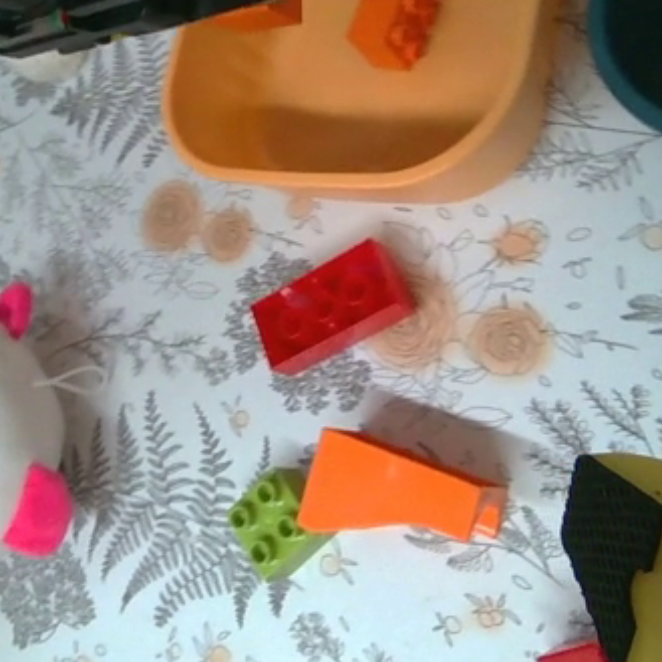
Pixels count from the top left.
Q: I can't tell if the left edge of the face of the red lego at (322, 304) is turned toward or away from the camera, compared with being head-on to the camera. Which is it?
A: away from the camera
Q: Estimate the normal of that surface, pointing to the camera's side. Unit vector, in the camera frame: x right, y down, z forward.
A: [-0.41, -0.07, -0.91]
